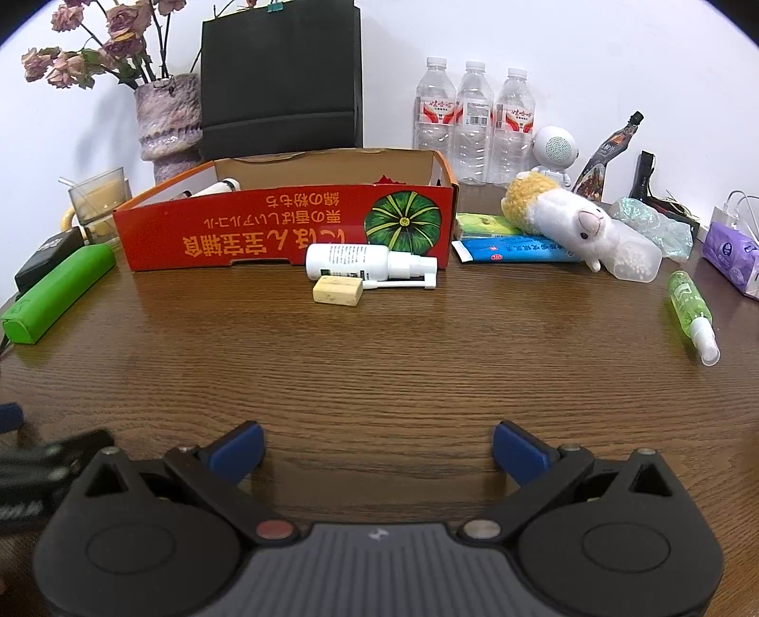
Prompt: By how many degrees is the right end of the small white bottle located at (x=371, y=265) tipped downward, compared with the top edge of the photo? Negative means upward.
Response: 10

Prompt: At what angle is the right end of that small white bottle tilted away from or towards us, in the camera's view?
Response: 2° away

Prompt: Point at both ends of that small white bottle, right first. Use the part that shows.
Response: (x=437, y=277) and (x=305, y=255)

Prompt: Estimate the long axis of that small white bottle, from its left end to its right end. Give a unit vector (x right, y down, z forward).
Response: x=0.98, y=0.17, z=0.07

